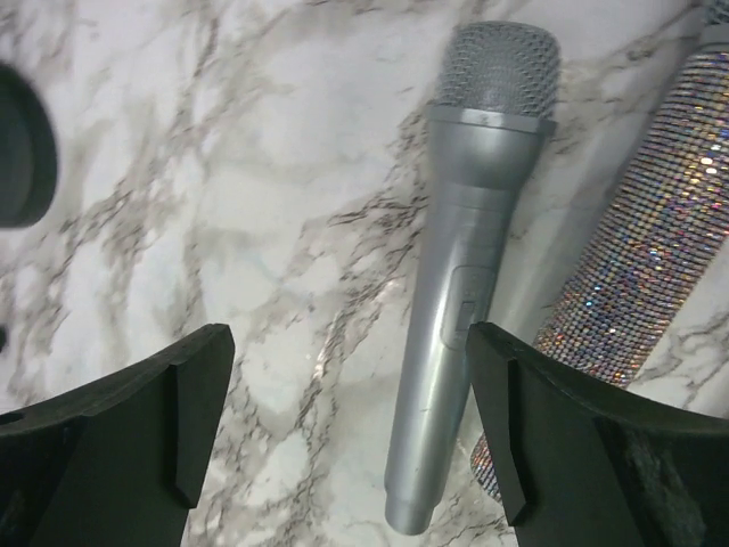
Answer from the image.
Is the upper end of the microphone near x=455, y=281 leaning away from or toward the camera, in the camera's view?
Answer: Toward the camera.
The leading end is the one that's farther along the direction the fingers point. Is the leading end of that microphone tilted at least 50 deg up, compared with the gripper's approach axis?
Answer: Yes.
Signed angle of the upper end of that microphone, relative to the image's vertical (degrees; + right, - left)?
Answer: 11
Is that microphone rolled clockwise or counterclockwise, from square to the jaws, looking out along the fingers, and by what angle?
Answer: Clockwise by 8 deg.
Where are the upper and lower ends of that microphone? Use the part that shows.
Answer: x=507, y=22 and x=403, y=533
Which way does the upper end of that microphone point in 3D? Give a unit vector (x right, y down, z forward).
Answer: (0.11, -0.92, -0.37)
